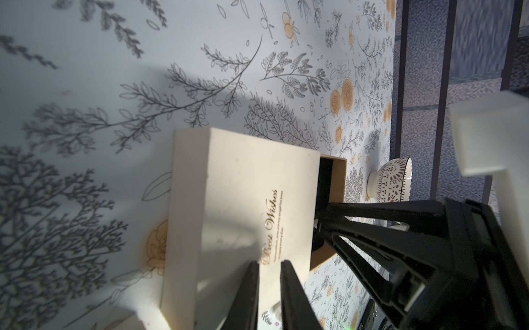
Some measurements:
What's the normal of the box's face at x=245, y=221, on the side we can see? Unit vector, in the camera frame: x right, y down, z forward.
x=0.70, y=0.11, z=-0.70
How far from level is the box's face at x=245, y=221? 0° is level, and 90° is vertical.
1 degree
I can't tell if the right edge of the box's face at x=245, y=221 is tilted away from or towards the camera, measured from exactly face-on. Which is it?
away
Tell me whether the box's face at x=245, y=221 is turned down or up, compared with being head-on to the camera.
down
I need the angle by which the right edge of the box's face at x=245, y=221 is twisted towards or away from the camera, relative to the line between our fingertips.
away by 45 degrees
